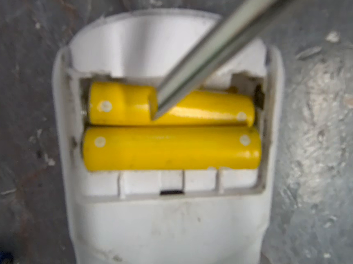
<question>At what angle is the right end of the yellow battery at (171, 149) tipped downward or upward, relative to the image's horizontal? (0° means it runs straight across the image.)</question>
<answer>0°.</answer>
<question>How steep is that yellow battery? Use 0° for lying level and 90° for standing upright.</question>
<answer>5°.</answer>
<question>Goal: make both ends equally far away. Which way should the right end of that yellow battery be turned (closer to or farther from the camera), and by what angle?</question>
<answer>Turn it 3° closer to the camera.</answer>
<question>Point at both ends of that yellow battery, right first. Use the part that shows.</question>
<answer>(260, 148) and (82, 149)</answer>
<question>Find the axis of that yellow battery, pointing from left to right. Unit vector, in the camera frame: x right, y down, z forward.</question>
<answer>x=1.00, y=0.00, z=0.07</answer>
